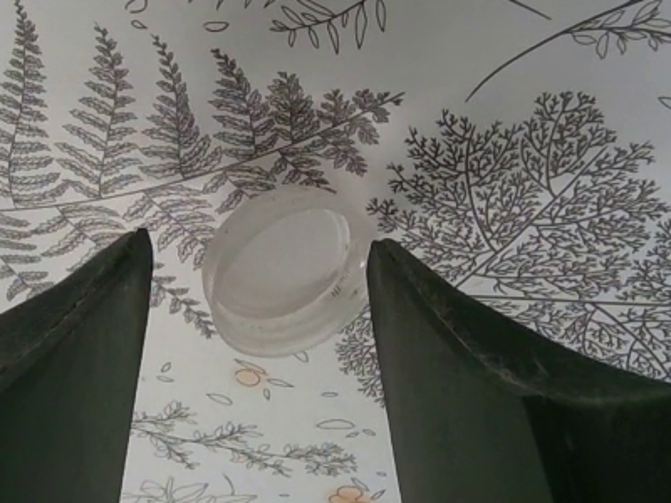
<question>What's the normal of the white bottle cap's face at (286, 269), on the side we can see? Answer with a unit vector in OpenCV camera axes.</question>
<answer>[-0.04, 0.61, -0.79]</answer>
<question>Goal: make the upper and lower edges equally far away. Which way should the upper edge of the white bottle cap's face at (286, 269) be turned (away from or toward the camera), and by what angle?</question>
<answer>turn it away from the camera by 39 deg</answer>
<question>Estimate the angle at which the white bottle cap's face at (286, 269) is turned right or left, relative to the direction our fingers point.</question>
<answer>left by 7 deg</answer>
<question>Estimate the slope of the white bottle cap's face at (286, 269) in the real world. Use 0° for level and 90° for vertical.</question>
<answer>3 deg</answer>
